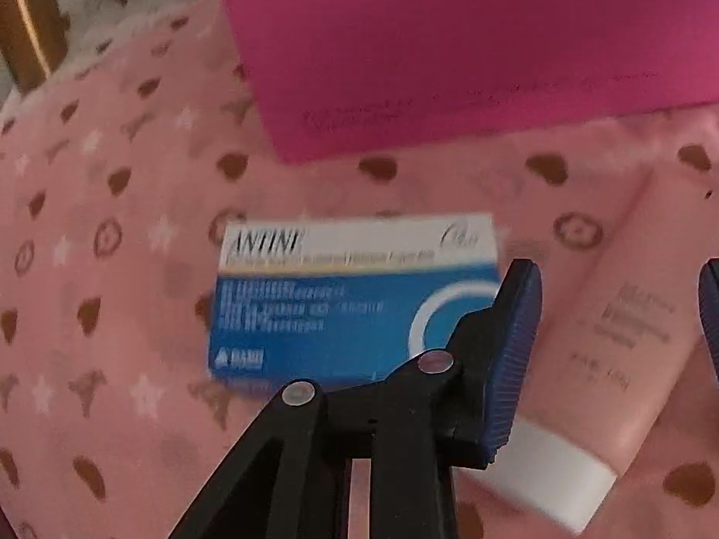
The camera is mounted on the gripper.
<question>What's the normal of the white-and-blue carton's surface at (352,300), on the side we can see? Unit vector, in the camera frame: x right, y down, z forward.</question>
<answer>x=-0.20, y=-0.47, z=-0.86</answer>
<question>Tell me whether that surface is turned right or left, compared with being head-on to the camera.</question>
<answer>left</answer>
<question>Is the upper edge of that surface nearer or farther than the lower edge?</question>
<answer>farther</answer>
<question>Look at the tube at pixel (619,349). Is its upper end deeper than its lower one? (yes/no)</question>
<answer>yes</answer>
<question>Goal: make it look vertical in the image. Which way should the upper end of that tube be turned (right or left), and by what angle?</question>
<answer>turn it 26° left</answer>
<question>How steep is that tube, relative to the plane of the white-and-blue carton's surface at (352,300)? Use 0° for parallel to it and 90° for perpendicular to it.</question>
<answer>8°</answer>
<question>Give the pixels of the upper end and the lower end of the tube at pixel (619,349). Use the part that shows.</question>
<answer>(698,177) and (533,513)</answer>
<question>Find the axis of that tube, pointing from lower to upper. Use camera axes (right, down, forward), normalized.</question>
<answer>x=0.69, y=-0.64, z=0.35</answer>
